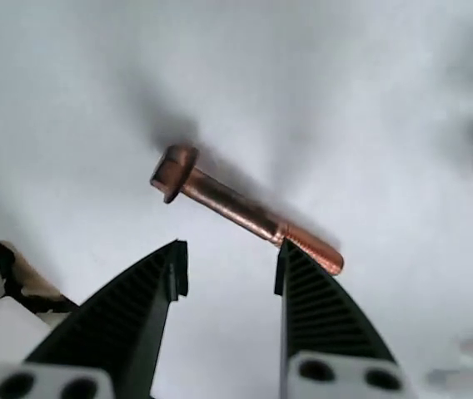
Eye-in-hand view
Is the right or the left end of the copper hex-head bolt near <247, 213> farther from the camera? right
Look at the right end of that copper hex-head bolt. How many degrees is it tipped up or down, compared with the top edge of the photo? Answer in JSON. {"direction": "down", "degrees": 28}
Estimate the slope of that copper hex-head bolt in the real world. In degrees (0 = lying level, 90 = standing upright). 3 degrees
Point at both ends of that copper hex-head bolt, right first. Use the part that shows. <344, 264> and <157, 165>
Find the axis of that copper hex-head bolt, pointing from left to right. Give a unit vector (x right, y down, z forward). [0.87, 0.47, 0.16]
